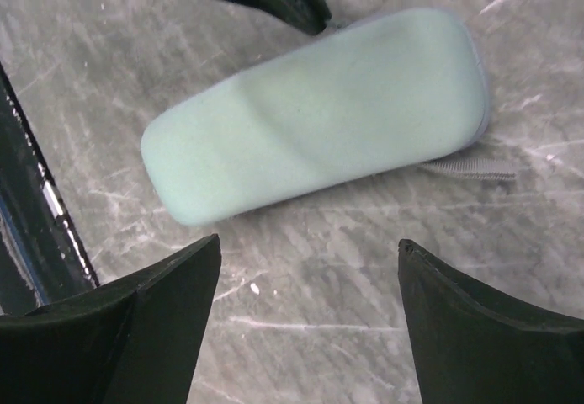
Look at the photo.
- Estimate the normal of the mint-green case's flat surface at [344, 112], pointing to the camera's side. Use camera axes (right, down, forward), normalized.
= x=-0.26, y=0.37, z=-0.89
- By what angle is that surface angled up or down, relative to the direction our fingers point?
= 28° up
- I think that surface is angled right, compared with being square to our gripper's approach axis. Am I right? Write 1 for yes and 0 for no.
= 0
